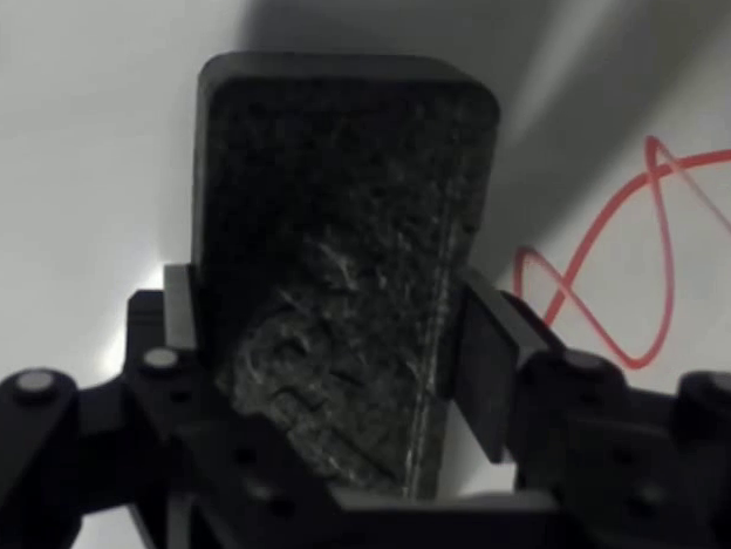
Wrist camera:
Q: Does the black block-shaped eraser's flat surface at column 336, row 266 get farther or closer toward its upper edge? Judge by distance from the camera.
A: Closer
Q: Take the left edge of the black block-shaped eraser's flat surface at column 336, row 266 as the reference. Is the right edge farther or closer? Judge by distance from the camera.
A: Farther
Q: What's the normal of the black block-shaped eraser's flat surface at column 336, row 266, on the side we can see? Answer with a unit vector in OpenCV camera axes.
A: [0.22, 0.34, -0.91]
